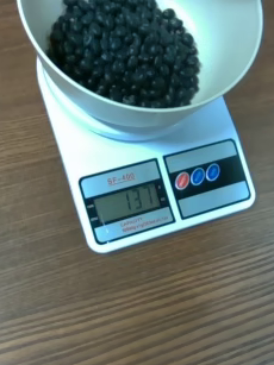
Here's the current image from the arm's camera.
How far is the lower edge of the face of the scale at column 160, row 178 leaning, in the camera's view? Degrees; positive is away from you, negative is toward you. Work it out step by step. Normal (right, down, forward): (0.21, -0.17, -0.96)
Result: -11
